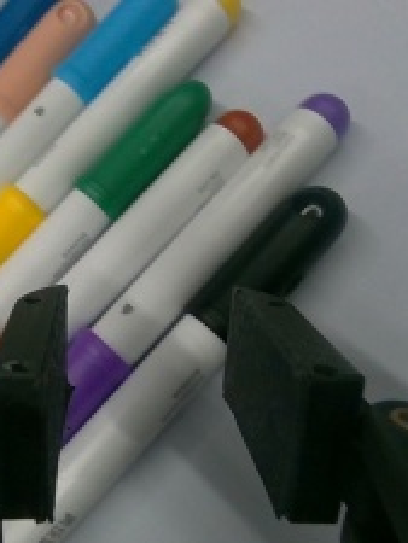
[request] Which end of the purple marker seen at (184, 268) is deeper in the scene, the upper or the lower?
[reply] Upper.
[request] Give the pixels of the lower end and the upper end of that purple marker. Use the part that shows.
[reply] (45, 420) and (338, 99)
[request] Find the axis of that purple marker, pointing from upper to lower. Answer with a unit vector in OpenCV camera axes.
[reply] (-0.64, 0.72, -0.24)
